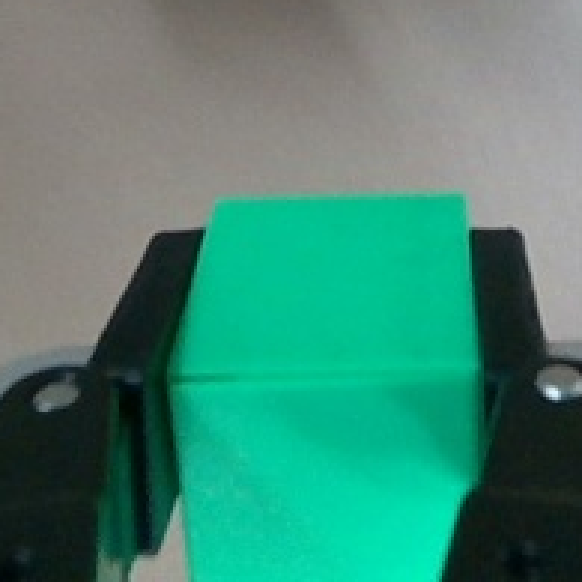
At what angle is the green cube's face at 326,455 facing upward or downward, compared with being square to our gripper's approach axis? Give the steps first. Normal (right, down, forward): [-0.10, 0.53, -0.84]
Fingers: [0.09, -0.45, 0.89]
Result: Downward by 5°
